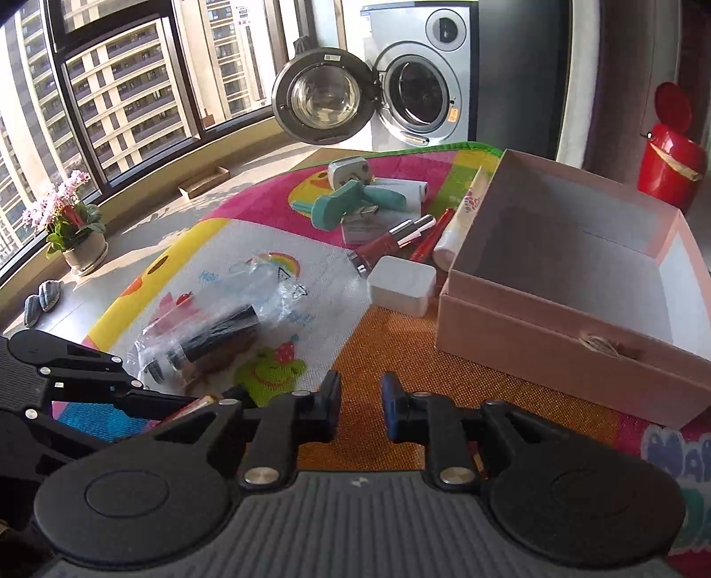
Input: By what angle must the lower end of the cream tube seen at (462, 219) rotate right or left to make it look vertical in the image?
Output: turn it right by 25 deg
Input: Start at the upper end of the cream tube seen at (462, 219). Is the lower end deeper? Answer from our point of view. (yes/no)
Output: no
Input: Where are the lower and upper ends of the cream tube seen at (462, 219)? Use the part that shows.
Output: (438, 269) and (485, 168)
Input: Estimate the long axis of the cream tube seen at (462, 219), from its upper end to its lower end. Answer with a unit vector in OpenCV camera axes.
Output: (-0.49, 0.73, -0.48)
